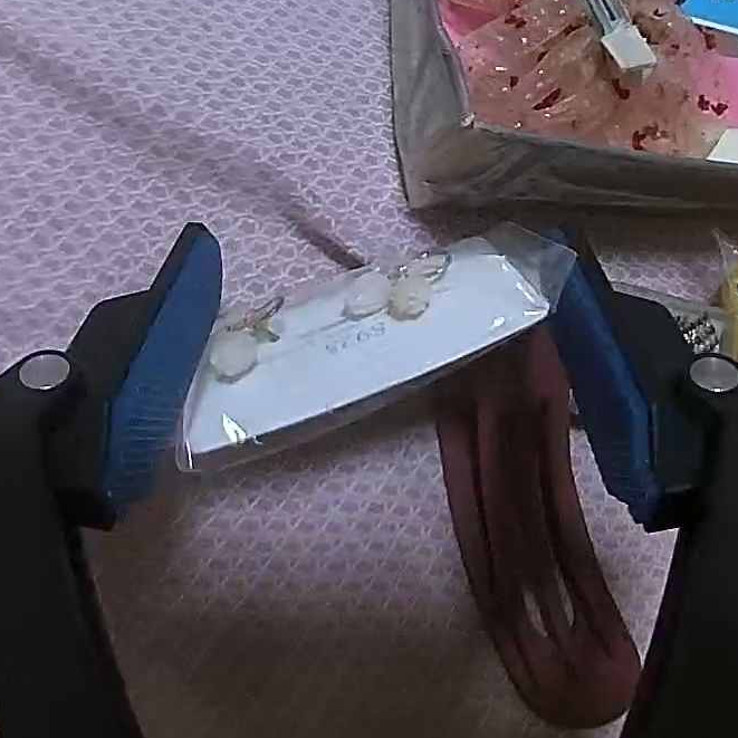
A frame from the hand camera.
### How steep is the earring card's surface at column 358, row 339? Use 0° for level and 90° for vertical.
27 deg

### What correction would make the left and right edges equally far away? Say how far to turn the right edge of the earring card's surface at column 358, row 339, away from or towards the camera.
turn it 6 deg away from the camera

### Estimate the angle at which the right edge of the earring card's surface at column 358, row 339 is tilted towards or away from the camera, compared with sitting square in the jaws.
5 deg towards

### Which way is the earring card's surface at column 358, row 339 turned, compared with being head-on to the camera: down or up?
up

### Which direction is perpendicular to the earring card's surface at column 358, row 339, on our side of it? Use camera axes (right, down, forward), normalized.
(-0.08, -0.42, -0.91)

